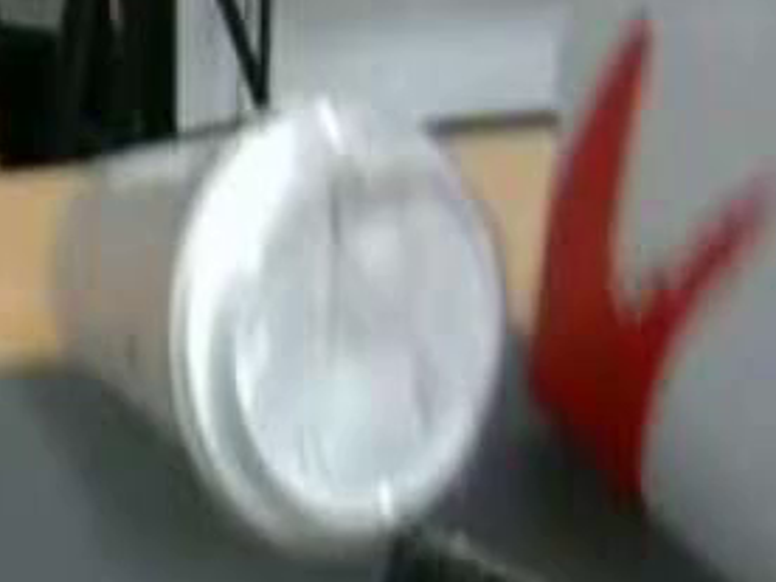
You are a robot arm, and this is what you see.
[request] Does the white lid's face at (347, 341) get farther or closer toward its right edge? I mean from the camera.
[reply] farther
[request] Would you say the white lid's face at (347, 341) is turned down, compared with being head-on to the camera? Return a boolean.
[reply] true
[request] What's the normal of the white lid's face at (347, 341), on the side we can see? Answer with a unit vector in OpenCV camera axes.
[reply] x=0.48, y=0.12, z=-0.87
